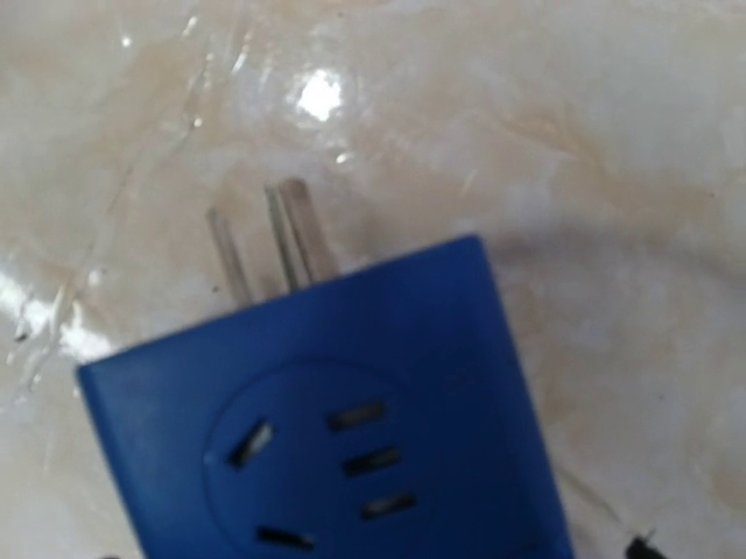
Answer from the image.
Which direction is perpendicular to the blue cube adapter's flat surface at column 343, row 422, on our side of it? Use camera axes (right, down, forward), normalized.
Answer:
[0.03, -0.02, -1.00]
